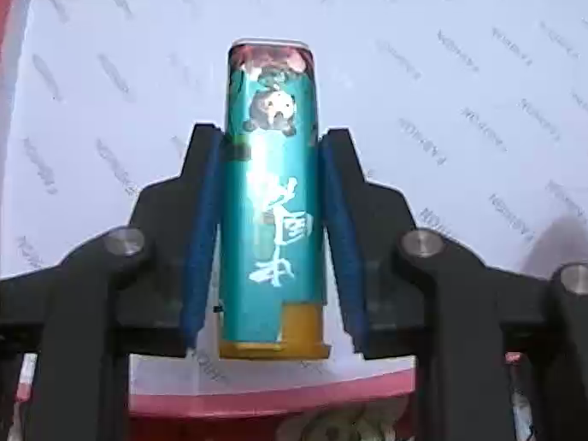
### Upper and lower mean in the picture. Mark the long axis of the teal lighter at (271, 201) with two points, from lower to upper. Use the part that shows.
(267, 359) and (274, 40)

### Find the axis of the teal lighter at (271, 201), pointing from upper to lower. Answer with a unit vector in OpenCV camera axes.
(0.00, 0.98, -0.22)

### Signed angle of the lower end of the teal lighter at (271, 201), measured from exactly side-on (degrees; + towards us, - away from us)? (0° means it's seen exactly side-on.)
16

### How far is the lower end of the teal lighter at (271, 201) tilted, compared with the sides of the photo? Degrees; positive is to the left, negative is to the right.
1

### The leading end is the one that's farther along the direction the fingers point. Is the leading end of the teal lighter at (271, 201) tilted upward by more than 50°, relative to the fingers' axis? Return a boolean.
false

